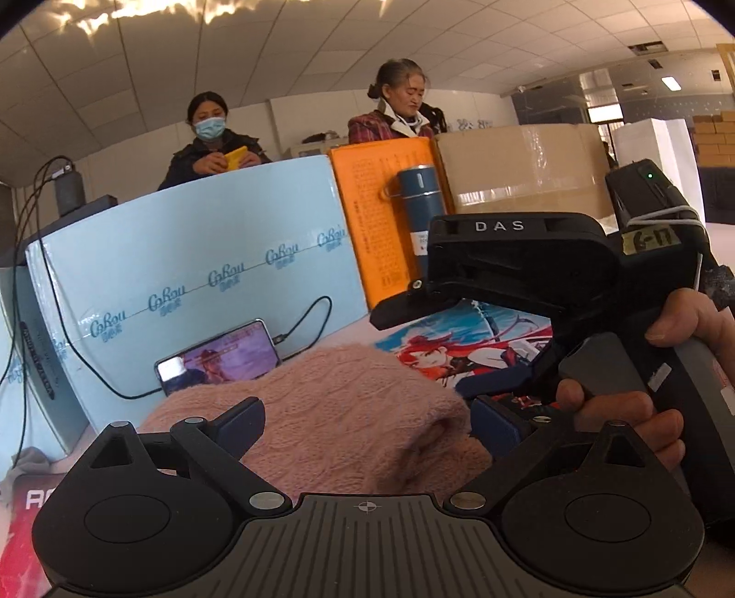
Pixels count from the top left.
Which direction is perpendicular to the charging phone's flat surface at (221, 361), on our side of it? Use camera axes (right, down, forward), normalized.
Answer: [0.45, -0.22, -0.87]
